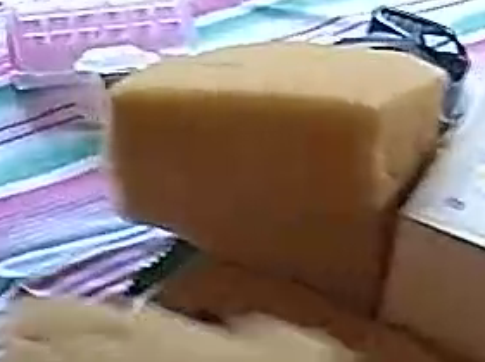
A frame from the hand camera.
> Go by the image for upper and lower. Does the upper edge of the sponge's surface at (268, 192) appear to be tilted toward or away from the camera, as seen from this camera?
toward
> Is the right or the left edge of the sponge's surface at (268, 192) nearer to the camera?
right
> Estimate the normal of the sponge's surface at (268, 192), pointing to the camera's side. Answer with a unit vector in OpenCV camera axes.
x=-0.27, y=0.40, z=-0.88
